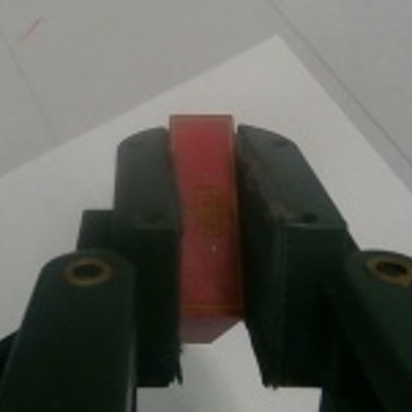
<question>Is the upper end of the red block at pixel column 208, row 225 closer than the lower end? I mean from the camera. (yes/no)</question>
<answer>No</answer>
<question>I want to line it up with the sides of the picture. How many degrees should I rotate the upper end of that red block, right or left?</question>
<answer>Turn it 3 deg right</answer>
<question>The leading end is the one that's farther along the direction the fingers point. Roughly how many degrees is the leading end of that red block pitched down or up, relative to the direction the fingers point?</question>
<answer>43 deg up</answer>
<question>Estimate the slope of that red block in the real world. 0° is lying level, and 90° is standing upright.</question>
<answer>0 deg</answer>
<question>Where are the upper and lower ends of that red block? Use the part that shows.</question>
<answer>column 202, row 114 and column 215, row 342</answer>
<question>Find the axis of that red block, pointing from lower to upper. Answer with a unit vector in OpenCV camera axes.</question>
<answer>(-0.04, -0.92, 0.40)</answer>
